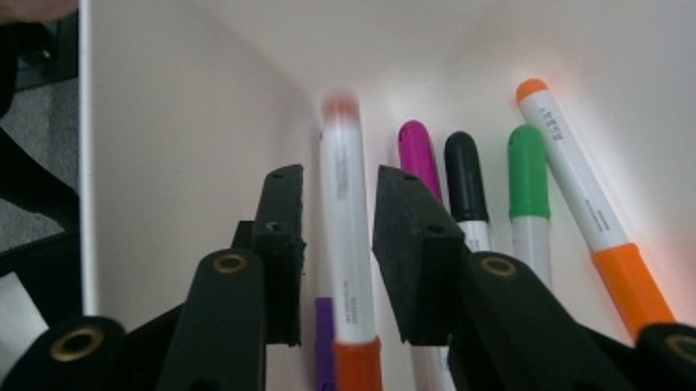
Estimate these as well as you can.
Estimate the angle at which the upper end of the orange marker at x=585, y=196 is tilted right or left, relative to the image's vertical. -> 27 degrees left.
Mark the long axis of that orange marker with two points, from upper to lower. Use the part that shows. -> x=527, y=81 and x=656, y=334
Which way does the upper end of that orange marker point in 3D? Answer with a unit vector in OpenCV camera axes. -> x=-0.26, y=-0.93, z=0.26
